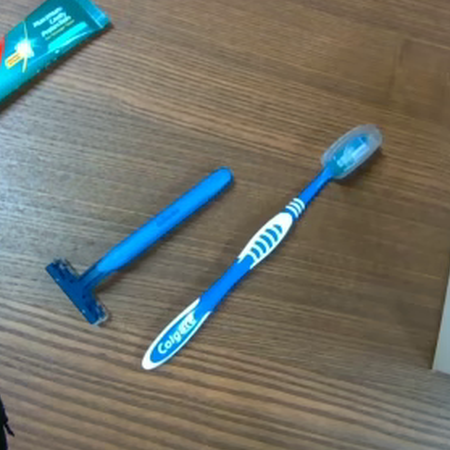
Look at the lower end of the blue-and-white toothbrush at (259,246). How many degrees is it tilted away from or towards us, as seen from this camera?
towards by 11°
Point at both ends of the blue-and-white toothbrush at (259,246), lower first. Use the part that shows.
(145,369) and (372,124)
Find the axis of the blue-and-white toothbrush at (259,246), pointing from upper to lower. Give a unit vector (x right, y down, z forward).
(-0.68, 0.71, -0.16)
